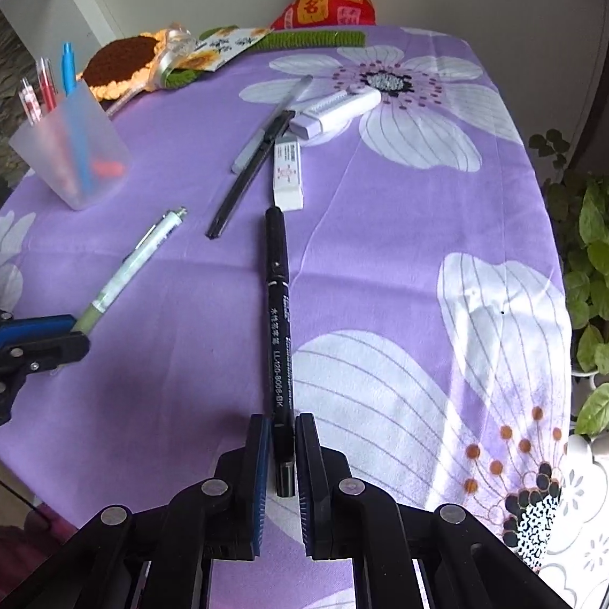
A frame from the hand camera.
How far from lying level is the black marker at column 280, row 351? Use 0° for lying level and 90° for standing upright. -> 1 deg
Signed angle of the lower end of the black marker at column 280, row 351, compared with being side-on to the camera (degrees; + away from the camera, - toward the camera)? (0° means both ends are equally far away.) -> -23
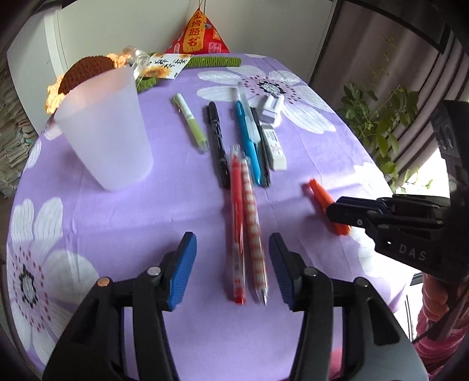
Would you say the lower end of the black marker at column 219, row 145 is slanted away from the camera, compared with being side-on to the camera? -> no
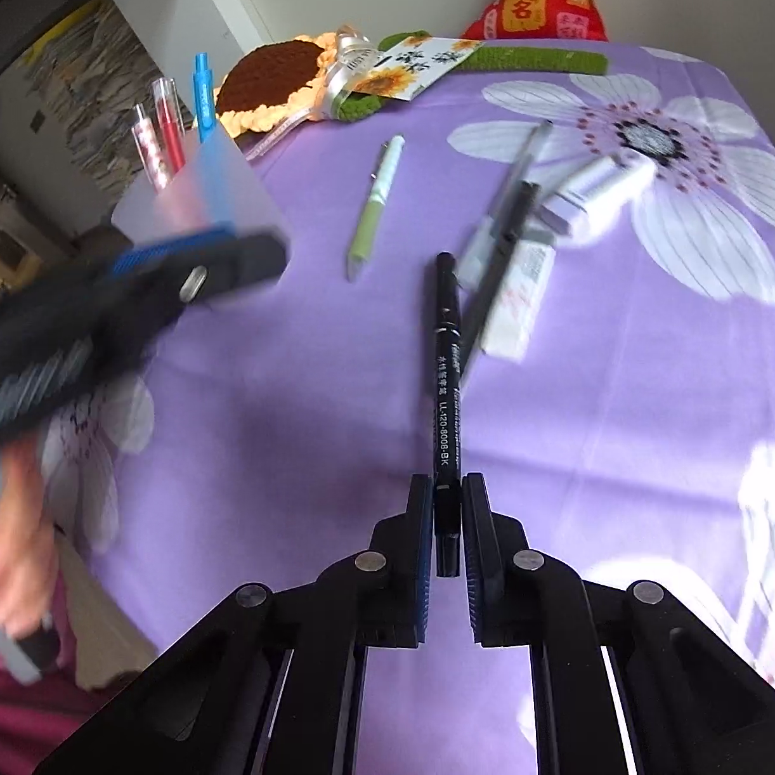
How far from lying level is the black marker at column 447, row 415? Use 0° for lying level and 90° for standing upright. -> 4 deg
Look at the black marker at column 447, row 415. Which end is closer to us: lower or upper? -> lower
